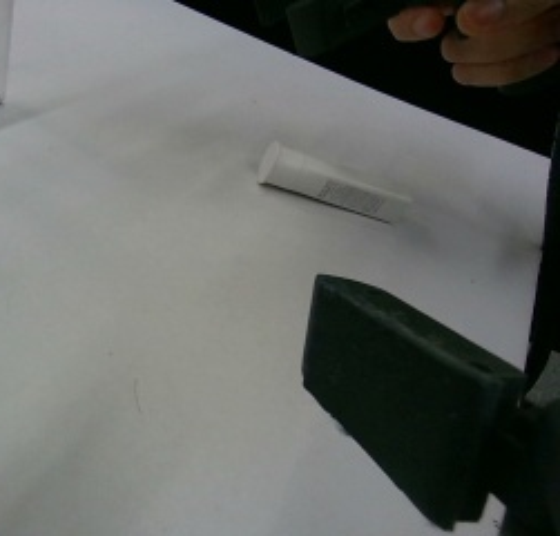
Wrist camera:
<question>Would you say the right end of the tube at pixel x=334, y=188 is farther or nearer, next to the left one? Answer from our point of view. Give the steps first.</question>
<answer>Ends: right x=414, y=217; left x=261, y=161
Axis, left to right (right, down, forward): x=0.86, y=0.33, z=0.39
Result: farther</answer>
